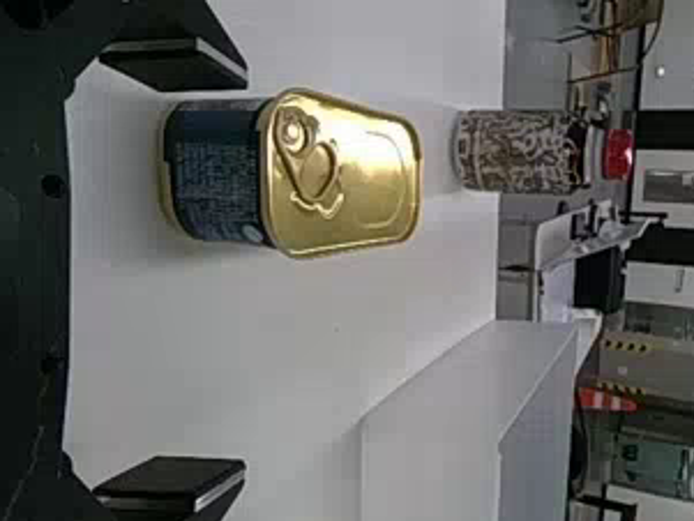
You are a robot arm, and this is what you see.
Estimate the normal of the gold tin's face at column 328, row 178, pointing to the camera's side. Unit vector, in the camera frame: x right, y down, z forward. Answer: (0.80, 0.09, -0.59)
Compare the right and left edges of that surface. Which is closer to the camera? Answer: The left edge.
